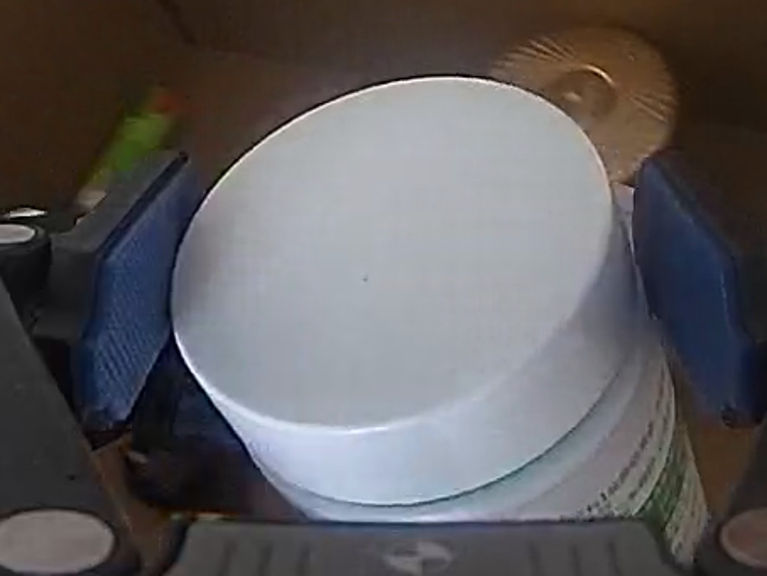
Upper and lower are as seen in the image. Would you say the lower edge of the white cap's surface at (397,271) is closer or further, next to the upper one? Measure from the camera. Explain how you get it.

Normal (right, down, forward): (-0.26, -0.56, -0.79)
Result: Closer

